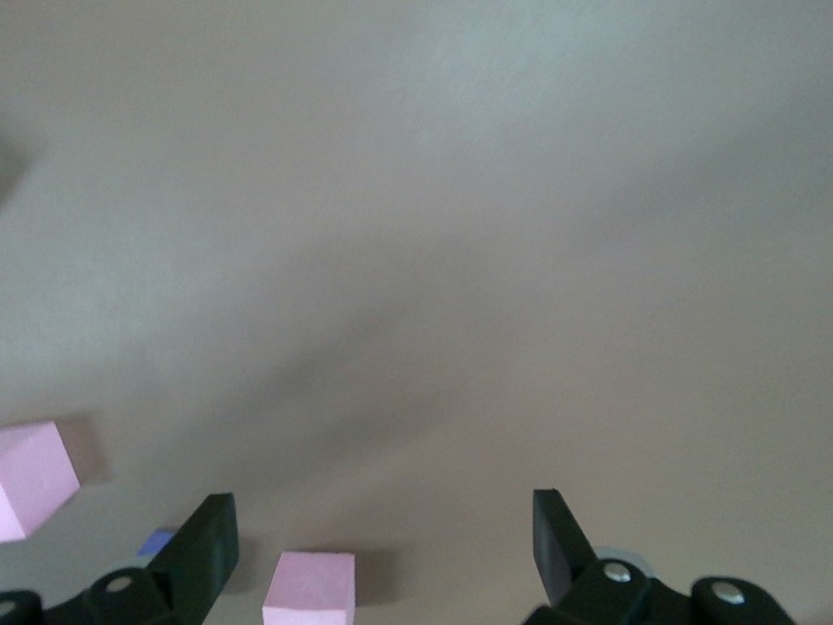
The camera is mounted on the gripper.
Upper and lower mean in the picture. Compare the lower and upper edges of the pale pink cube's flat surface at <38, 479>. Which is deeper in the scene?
upper
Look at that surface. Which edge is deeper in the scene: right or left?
right
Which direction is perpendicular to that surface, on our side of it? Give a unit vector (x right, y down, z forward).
x=0.98, y=-0.19, z=0.09
